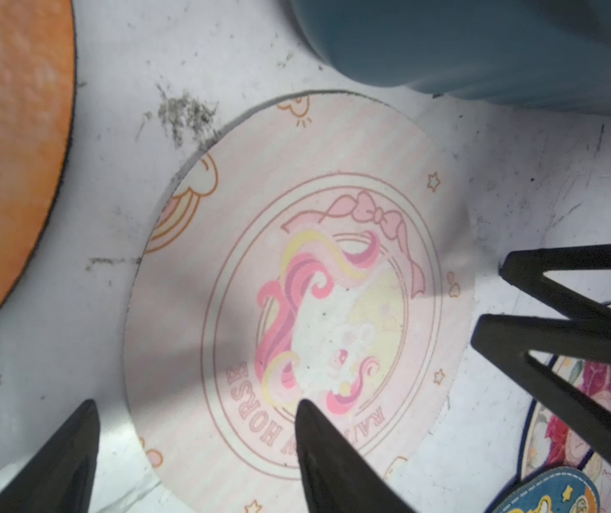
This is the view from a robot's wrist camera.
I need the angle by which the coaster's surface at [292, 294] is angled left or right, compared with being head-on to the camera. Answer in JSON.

{"direction": "right", "degrees": 37}

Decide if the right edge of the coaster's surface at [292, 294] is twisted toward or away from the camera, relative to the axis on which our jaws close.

away

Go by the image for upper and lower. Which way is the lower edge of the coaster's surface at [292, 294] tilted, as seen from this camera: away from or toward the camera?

away

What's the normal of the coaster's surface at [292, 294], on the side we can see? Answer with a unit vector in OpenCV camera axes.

[0.62, 0.14, -0.77]

